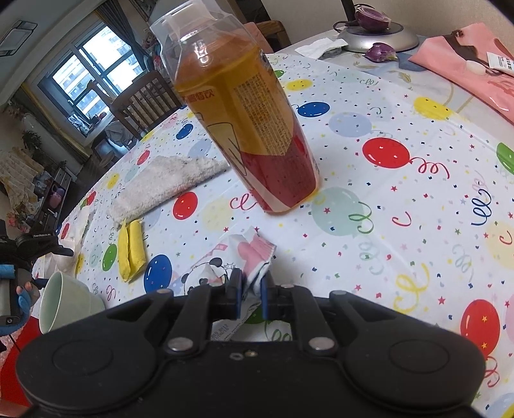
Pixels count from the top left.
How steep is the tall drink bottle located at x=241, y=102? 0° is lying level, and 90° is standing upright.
84°.
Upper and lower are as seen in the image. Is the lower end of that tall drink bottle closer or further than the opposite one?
Further.
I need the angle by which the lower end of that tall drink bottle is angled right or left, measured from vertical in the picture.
31° right.
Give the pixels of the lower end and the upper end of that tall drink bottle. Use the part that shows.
x=297, y=206 and x=179, y=5
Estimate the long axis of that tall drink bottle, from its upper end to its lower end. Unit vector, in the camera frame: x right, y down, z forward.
[0.43, 0.62, 0.65]
